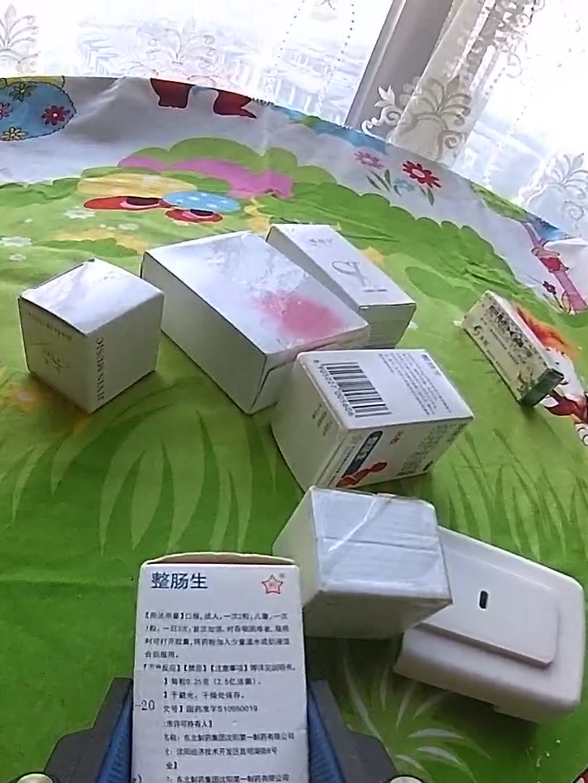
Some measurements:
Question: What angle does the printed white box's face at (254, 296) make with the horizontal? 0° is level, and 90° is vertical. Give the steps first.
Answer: Normal (right, down, forward): x=0.32, y=-0.68, z=-0.66
Up: x=0.32, y=-0.69, z=-0.65
Result: 0°

